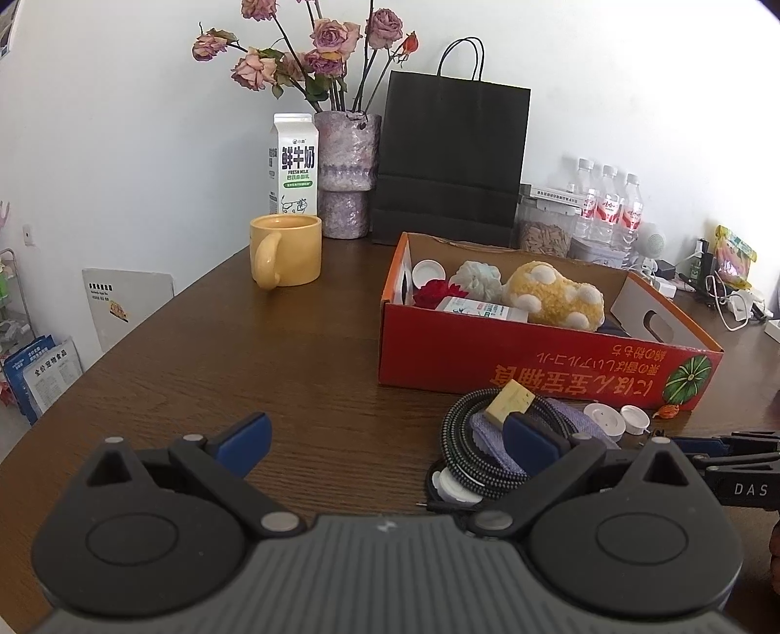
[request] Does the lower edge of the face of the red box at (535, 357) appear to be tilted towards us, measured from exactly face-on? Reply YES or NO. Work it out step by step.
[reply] Normal (right, down, forward): (-0.11, 0.47, -0.87)
Result: NO
